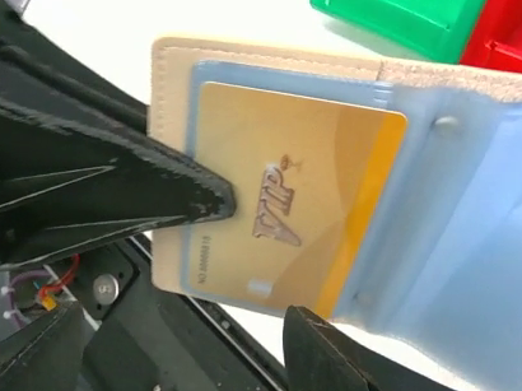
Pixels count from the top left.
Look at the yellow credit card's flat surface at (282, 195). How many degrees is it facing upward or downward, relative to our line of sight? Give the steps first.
Normal (right, down, forward): [-0.20, 0.57, -0.80]
Result: 35 degrees down
